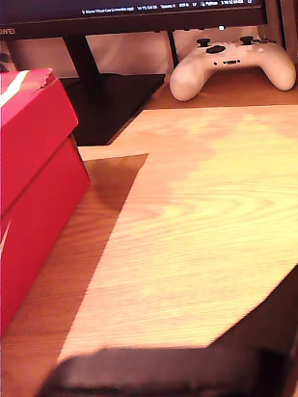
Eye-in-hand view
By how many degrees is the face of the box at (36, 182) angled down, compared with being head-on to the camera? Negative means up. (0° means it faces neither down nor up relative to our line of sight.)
-5
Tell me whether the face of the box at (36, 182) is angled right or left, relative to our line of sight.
Right.
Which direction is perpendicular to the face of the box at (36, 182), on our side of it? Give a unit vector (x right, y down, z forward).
[0.95, -0.04, -0.30]
